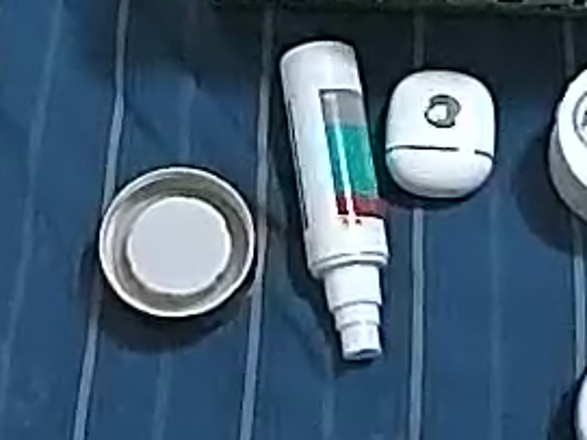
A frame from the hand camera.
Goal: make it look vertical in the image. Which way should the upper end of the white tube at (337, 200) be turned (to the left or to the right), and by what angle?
Turn it right by 9 deg.

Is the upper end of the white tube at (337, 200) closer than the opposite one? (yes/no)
No.

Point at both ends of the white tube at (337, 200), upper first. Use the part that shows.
(312, 41) and (364, 359)

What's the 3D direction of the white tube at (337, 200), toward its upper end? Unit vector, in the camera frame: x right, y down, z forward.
(-0.14, -0.95, 0.26)

